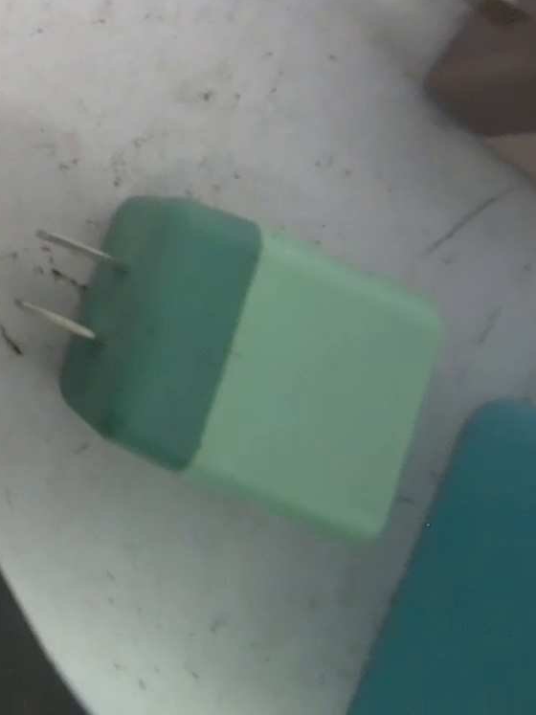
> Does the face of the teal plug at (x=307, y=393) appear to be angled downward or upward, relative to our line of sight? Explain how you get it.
Normal (right, down, forward): [0.55, 0.19, -0.81]
Result: downward
